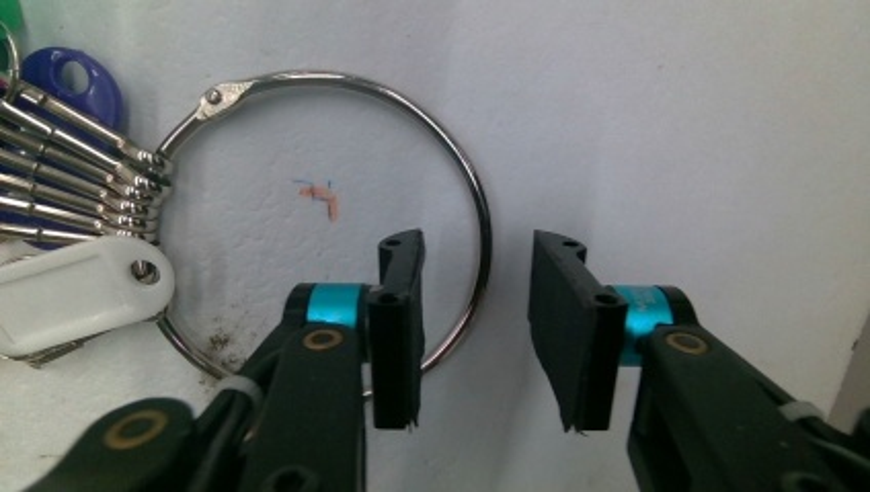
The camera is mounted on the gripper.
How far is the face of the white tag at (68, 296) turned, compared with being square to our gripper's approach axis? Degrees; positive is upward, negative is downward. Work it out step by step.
Normal (right, down, forward): x=0.11, y=0.35, z=-0.93
Fingers: x=0.00, y=-0.30, z=0.95
Result: -3
